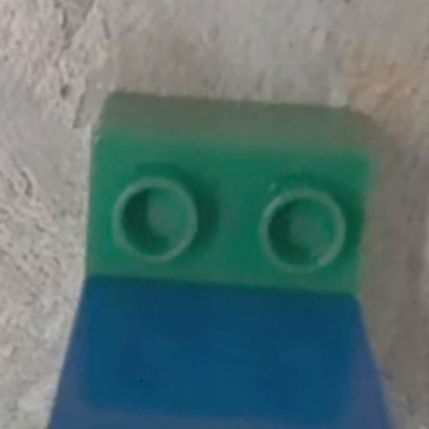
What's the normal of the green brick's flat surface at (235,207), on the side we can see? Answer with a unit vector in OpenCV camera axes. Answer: (0.04, 0.07, -1.00)
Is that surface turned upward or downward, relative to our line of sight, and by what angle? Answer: 4° downward.
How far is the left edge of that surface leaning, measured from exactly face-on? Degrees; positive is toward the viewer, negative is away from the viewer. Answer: 3
